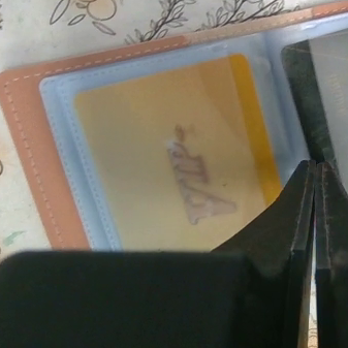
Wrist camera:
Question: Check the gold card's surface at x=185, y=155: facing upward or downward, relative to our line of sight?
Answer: Down.

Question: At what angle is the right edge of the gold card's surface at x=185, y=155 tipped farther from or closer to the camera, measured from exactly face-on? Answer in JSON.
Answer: {"direction": "closer", "degrees": 5}

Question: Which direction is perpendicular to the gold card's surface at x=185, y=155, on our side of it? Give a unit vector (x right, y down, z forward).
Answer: [-0.10, 0.29, -0.95]

